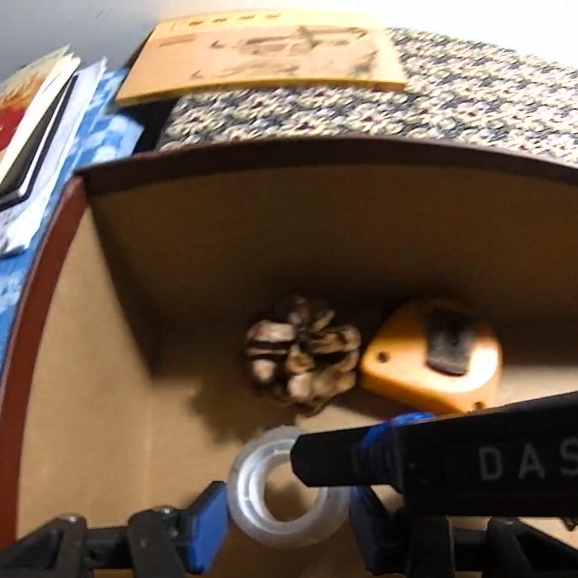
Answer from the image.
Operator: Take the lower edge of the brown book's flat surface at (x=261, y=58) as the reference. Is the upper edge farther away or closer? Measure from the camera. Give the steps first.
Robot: Normal (right, down, forward): [-0.03, -0.50, -0.87]
Result: Farther away
